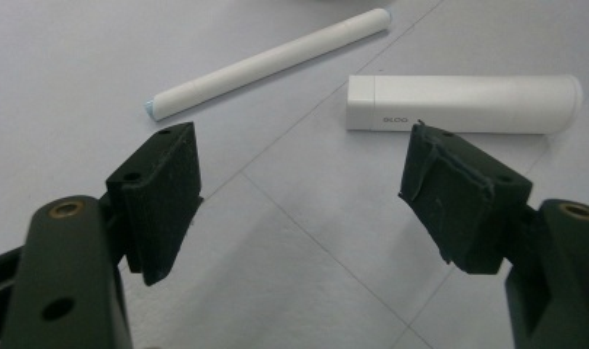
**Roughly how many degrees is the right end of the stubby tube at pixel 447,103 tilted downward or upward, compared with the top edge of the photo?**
1 deg downward

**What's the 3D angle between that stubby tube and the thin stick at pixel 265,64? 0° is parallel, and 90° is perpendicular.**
32 deg

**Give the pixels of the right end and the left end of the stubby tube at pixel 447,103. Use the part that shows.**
581,106 and 347,101

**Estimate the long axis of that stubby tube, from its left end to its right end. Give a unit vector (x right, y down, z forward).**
x=0.98, y=0.07, z=-0.16

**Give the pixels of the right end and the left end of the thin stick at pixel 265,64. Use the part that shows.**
390,15 and 146,110

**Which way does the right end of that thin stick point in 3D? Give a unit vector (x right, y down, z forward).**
x=0.91, y=-0.39, z=0.13

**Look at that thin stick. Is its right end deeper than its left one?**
Yes

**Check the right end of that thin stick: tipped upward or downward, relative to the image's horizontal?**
Upward

